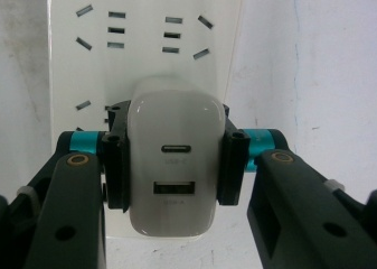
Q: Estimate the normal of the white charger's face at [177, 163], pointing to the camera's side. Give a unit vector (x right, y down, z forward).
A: (0.17, 0.28, -0.95)
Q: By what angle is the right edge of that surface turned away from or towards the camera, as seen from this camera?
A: Away by 8°
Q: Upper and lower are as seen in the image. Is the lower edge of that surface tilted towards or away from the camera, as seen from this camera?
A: Away
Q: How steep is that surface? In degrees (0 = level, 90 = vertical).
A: 1°
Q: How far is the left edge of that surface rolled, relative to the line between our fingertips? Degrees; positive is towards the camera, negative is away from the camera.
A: 0
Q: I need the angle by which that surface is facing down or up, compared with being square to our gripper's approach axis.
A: Up by 2°
